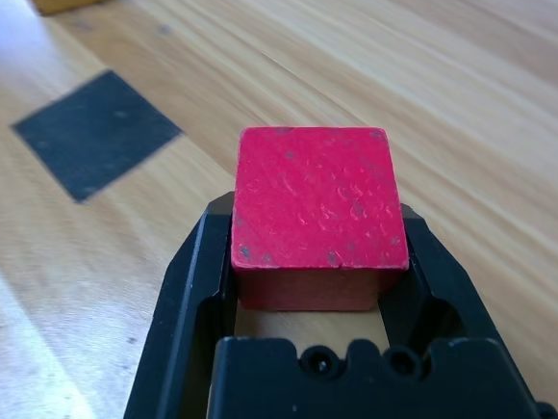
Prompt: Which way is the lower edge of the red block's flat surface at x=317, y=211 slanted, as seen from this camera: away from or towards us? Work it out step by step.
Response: Normal (right, down, forward): (0.03, -0.46, -0.89)
Result: Towards.

